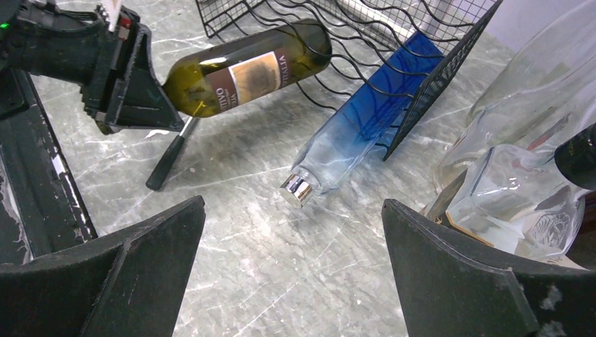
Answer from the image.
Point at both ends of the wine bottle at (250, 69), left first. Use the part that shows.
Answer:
(169, 101) and (329, 38)
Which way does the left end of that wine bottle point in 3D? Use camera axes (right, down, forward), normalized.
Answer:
[-0.85, 0.45, -0.28]
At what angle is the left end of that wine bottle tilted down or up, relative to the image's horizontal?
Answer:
22° down.
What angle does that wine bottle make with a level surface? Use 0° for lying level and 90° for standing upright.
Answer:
2°.
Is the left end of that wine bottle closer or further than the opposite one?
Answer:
Closer.
